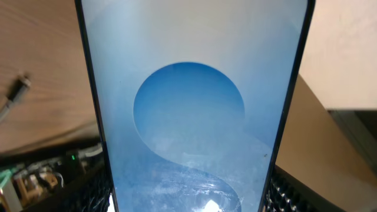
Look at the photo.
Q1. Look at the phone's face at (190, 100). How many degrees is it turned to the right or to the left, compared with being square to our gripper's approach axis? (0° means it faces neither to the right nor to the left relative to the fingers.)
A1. left by 2 deg

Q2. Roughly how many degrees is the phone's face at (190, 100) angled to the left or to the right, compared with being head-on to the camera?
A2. left by 2 deg

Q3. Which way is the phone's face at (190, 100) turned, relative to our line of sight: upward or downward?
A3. down

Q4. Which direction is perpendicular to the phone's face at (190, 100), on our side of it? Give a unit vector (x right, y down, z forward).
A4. [-0.04, 0.37, -0.93]

